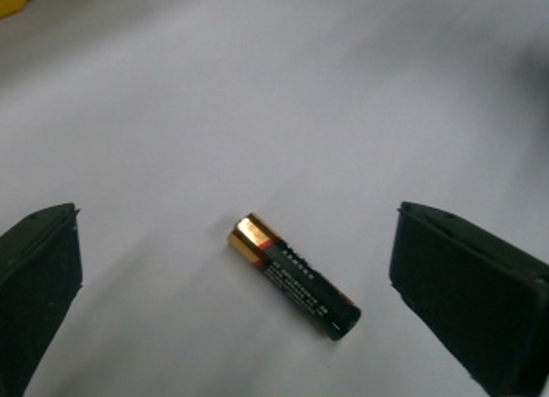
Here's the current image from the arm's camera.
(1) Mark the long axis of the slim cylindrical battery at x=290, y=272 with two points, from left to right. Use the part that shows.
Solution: x=237, y=222 and x=350, y=329
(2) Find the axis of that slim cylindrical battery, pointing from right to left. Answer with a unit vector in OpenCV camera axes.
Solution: x=-0.74, y=-0.66, z=0.16
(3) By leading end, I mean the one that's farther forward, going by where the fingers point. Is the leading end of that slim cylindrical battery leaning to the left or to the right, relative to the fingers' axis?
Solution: to the left
